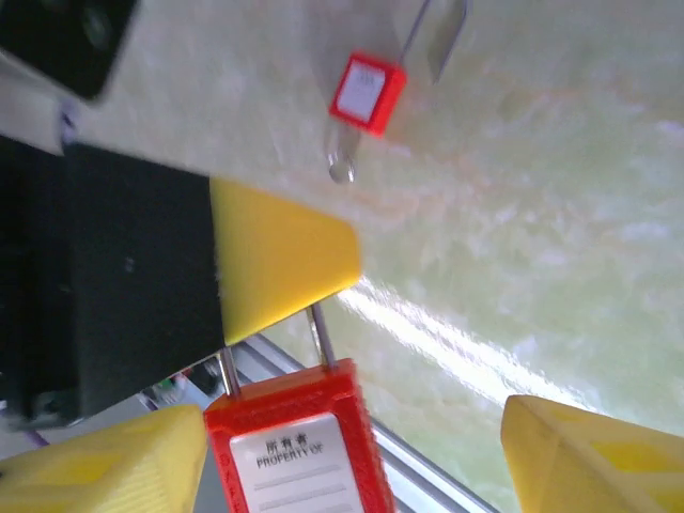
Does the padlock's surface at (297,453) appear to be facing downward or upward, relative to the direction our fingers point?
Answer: upward
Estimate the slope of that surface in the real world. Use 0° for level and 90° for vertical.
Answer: 28°
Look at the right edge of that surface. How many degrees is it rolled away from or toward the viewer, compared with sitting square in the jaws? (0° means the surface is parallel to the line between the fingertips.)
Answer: toward the viewer by 1°
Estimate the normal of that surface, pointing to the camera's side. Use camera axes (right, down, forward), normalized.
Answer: (-0.03, 0.03, -1.00)
